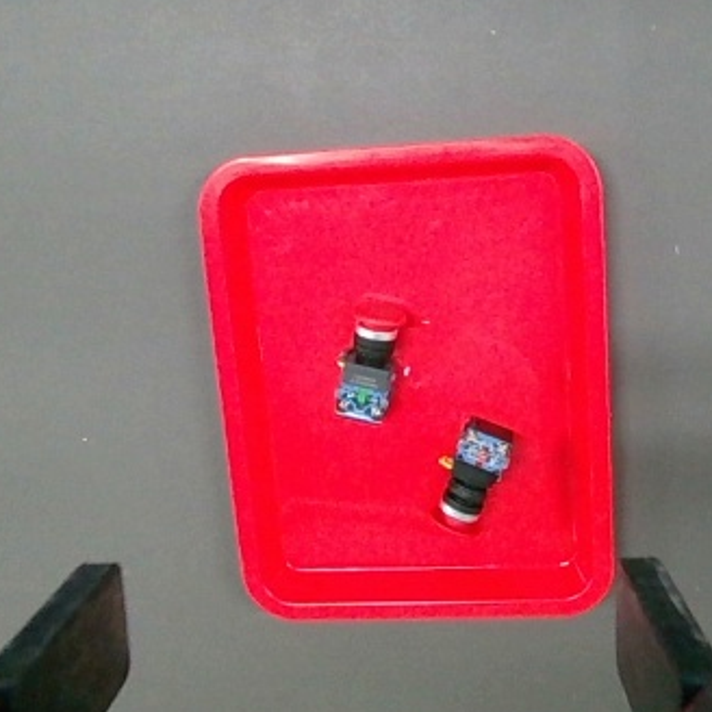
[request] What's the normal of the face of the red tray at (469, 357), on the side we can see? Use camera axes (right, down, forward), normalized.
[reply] x=-0.18, y=0.25, z=-0.95
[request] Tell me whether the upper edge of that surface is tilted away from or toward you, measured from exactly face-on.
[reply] Toward.
